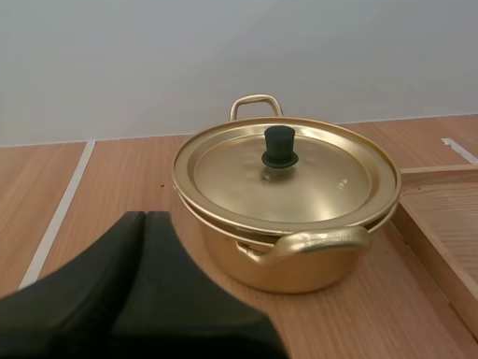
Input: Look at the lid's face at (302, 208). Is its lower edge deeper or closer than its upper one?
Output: closer
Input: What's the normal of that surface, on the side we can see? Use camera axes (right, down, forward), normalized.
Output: x=-0.02, y=-0.84, z=-0.55
